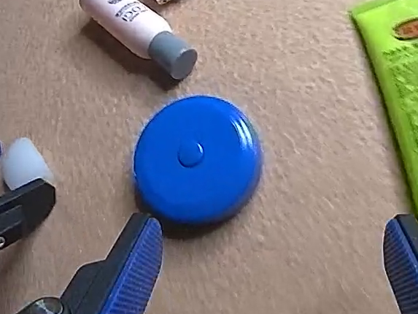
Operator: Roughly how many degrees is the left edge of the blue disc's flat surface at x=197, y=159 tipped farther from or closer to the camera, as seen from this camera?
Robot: 19 degrees farther
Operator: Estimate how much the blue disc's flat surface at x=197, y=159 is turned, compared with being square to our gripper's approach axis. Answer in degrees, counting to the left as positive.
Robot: 13
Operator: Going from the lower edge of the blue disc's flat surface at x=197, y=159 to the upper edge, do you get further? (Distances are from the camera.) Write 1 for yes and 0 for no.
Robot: 1
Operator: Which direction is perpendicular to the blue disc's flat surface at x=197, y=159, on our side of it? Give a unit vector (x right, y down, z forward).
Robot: (-0.30, -0.26, -0.92)
